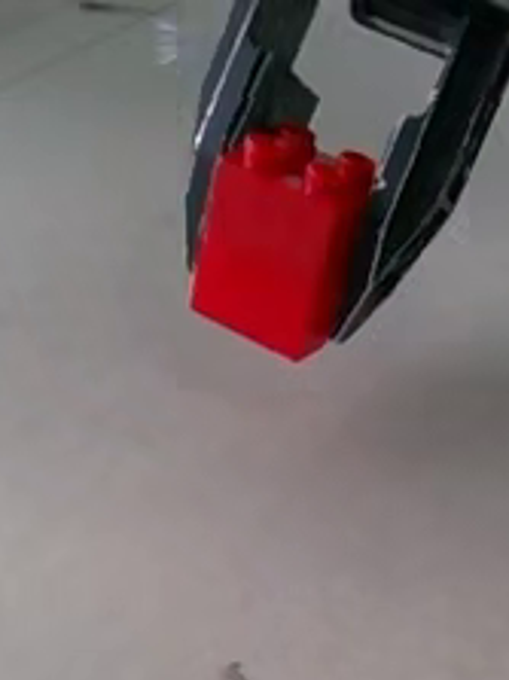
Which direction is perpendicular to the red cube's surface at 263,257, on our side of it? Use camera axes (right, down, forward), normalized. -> (-0.41, 0.20, -0.89)
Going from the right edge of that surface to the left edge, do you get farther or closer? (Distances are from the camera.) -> Farther
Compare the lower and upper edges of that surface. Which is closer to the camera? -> Upper
